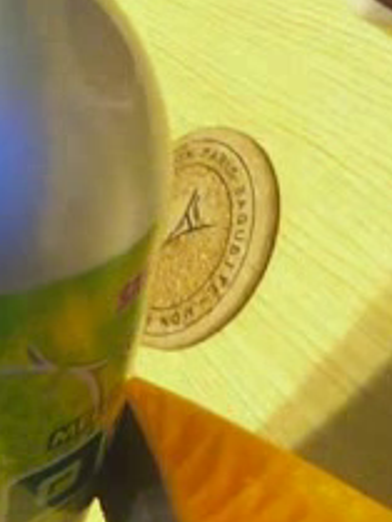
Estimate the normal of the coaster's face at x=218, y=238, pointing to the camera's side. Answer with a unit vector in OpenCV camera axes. x=-0.72, y=-0.22, z=-0.66
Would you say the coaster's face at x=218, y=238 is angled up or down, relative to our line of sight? Up.
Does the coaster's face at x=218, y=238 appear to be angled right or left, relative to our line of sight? Left.
